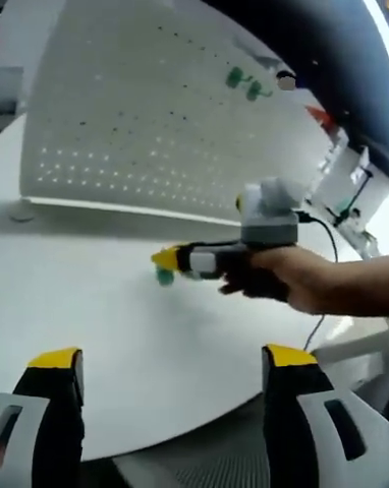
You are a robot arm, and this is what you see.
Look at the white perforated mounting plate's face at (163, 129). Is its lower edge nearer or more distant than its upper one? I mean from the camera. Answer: more distant
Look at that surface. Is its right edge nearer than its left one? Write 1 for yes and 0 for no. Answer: 0
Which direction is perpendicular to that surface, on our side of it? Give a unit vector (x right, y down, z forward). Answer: (0.41, 0.70, -0.58)
